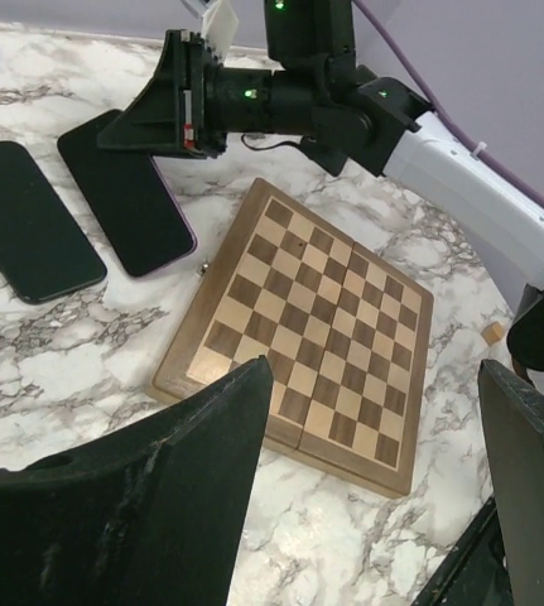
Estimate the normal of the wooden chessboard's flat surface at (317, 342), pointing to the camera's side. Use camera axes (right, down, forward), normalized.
[0.45, -0.43, -0.78]
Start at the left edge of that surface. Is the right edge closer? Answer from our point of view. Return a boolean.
False
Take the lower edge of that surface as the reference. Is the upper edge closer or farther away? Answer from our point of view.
Farther away
